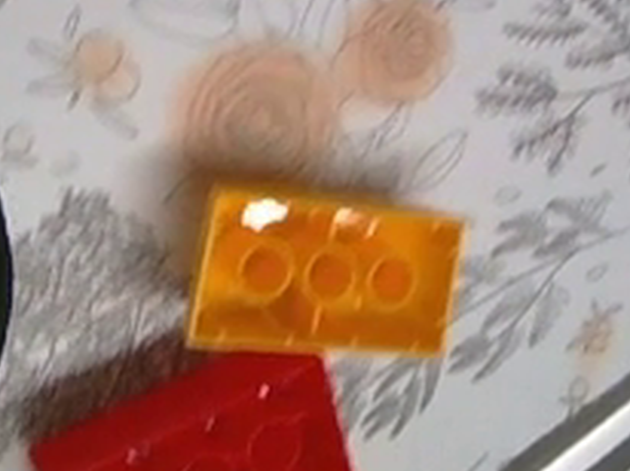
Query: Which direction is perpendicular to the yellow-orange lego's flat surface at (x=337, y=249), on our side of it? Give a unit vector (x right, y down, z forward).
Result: [0.37, 0.22, -0.90]
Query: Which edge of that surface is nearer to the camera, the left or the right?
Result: left
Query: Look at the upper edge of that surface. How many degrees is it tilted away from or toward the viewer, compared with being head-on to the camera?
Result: 14° toward
